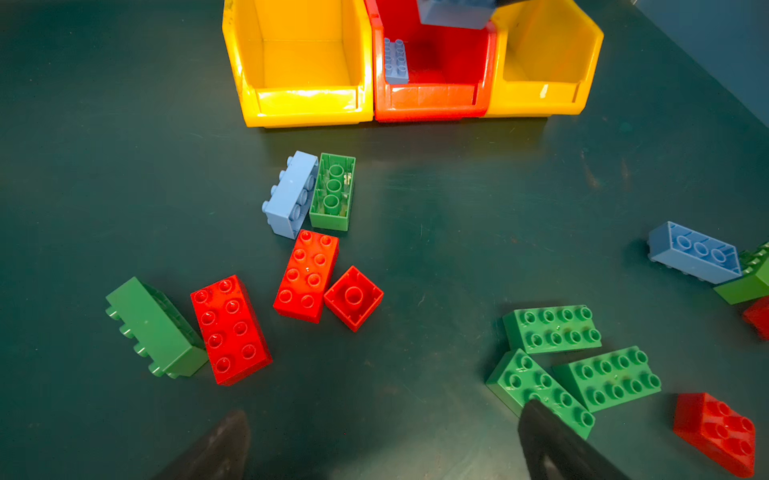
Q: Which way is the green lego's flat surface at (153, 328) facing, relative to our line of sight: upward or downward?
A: Up.
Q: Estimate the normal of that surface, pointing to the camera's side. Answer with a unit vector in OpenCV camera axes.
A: x=0.12, y=-0.49, z=-0.87
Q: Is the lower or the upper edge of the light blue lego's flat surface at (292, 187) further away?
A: Upper.
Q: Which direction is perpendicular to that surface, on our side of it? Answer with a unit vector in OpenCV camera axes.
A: x=0.13, y=-0.45, z=-0.89
